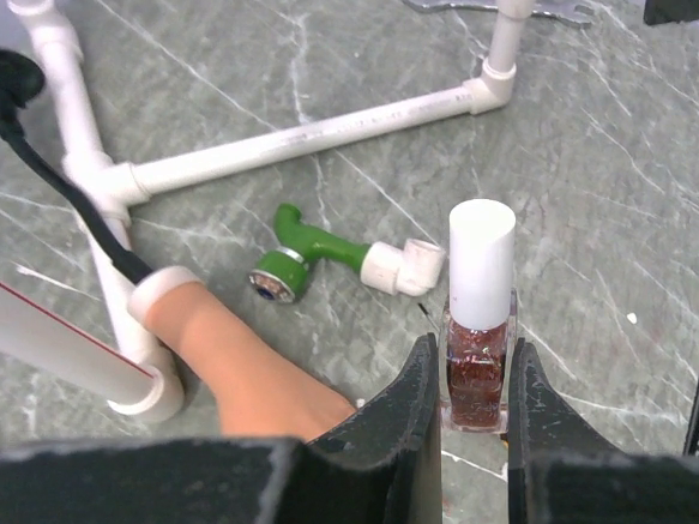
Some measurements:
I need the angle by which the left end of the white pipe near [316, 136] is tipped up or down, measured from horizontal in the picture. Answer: down by 14°
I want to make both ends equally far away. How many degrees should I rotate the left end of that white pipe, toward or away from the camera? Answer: turn it away from the camera by 6°
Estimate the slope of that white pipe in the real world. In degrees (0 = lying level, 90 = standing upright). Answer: 0°
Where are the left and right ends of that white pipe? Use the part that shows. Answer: [137, 182] and [472, 97]
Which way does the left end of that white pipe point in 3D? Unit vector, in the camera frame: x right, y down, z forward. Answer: x=-0.94, y=0.34, z=-0.07
